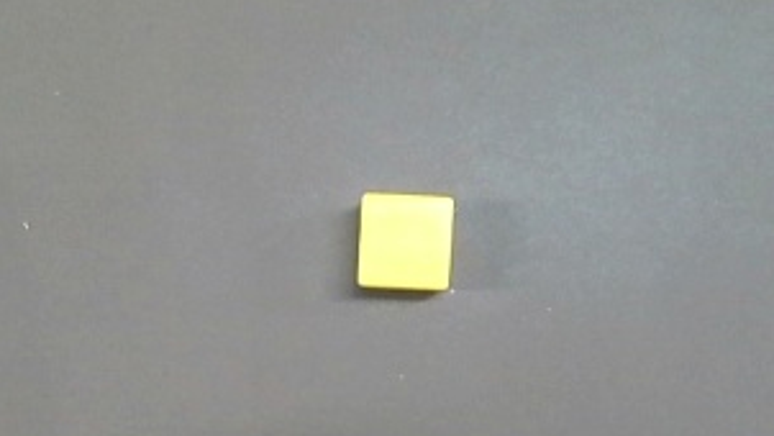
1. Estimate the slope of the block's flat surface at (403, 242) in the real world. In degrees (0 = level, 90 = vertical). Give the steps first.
Normal (right, down, forward): (-0.02, -0.12, -0.99)
Up: (-0.01, -0.08, -1.00)
Result: 2°
